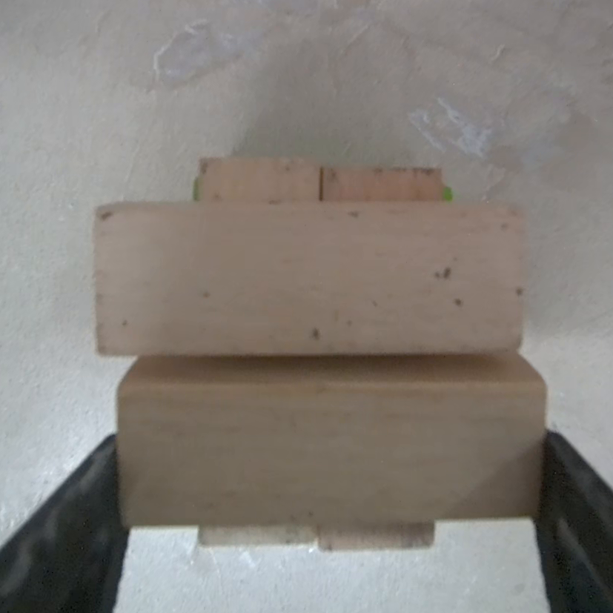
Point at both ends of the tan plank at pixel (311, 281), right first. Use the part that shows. (525, 278) and (89, 283)
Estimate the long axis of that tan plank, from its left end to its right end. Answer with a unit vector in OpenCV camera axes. (1.00, -0.01, -0.01)
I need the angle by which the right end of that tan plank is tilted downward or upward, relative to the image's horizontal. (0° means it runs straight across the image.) upward by 1°
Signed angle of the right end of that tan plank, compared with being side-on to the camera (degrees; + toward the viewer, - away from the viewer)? 0
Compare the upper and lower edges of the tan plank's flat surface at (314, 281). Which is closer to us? the upper edge
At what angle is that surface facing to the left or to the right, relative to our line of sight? 0°
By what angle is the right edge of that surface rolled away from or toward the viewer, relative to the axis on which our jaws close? away from the viewer by 2°
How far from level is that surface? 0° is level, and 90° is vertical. 1°
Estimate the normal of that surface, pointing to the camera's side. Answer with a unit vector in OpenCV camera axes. (-0.01, 0.24, -0.97)
